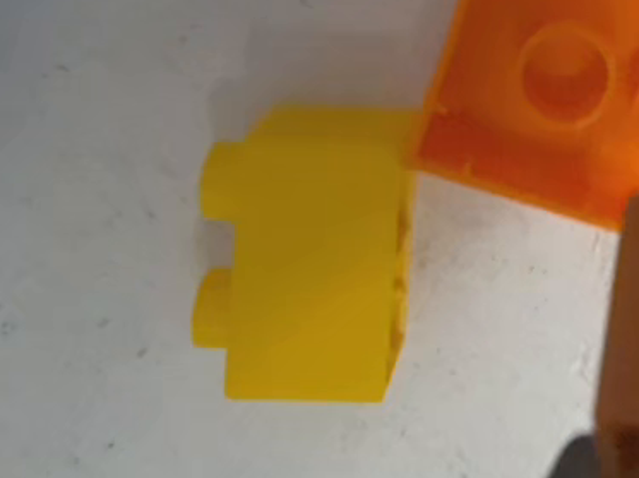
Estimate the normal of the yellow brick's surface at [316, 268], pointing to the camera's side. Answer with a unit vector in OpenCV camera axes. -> x=-0.19, y=0.36, z=-0.91
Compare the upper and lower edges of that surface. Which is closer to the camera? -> Upper.
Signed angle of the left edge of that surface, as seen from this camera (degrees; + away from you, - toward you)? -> 12
